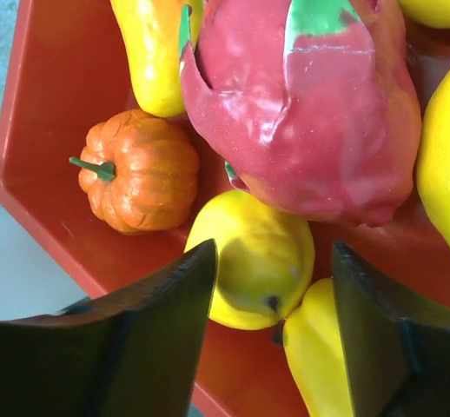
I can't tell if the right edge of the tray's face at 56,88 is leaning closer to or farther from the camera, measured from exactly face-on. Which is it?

farther from the camera

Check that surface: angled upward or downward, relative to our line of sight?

downward

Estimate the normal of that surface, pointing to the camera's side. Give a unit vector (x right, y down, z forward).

[0.64, 0.54, -0.54]

